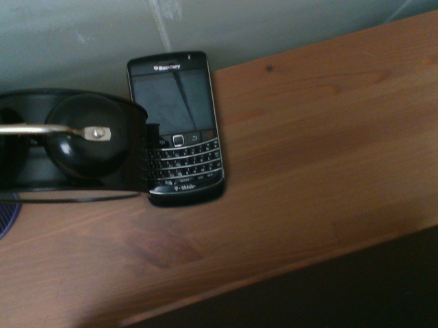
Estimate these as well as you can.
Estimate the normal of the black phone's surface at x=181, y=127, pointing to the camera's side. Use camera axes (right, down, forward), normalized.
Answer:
(0.08, 0.01, -1.00)
